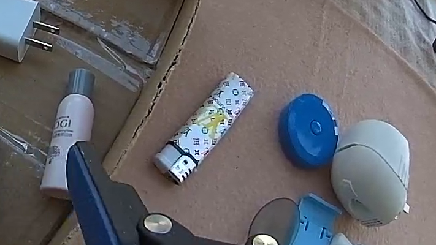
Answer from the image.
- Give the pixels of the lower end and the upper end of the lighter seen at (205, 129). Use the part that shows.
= (164, 175) and (244, 79)
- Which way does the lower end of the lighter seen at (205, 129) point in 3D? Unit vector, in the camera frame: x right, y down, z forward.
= (-0.55, 0.65, -0.52)
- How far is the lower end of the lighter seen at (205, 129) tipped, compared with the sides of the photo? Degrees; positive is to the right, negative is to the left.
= -40
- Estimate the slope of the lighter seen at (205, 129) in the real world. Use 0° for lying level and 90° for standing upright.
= 1 deg
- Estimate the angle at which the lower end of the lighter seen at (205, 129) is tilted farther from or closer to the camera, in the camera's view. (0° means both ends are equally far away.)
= 30 deg closer to the camera
